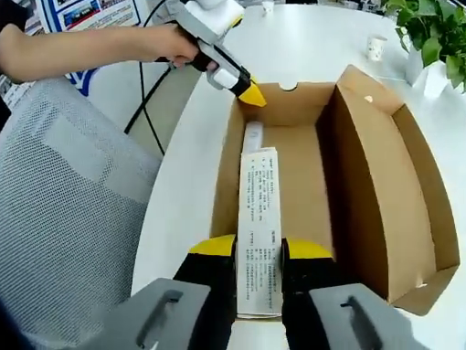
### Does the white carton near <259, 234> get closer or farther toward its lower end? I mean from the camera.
Closer

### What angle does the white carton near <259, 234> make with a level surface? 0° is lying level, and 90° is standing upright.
4 degrees

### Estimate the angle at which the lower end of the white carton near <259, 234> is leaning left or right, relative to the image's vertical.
Left by 2 degrees

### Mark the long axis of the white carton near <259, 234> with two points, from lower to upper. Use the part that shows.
<256, 318> and <261, 148>

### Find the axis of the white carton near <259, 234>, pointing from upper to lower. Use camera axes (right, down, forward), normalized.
[-0.10, 0.89, -0.44]

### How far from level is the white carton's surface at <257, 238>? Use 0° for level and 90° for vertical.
4 degrees

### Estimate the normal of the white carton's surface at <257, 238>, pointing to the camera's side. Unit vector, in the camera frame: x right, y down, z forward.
[-0.24, -0.45, -0.86]

